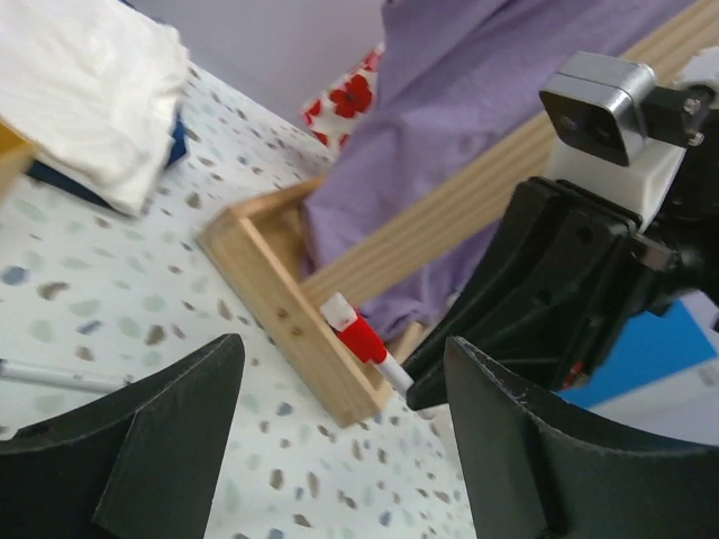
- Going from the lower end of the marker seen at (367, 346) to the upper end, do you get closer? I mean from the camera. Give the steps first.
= Ends: upper (326, 301); lower (410, 391)
Axis, lower to upper (right, down, forward): (-0.43, -0.57, -0.71)
Result: Yes.
